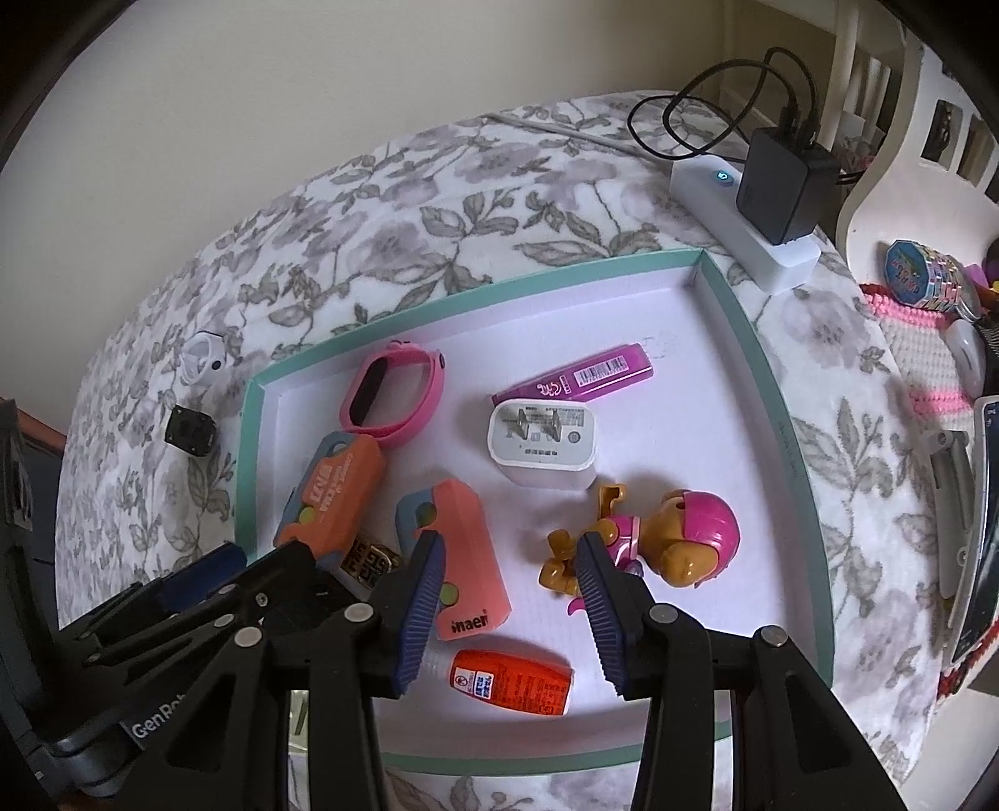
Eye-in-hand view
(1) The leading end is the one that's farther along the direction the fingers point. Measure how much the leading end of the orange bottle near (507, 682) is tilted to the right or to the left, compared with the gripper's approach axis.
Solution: left by 72 deg
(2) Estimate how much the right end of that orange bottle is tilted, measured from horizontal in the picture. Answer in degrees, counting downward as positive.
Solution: 16
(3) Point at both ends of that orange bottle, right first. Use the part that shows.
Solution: (569, 697) and (447, 663)
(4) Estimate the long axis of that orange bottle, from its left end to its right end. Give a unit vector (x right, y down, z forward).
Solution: [0.94, 0.13, -0.30]
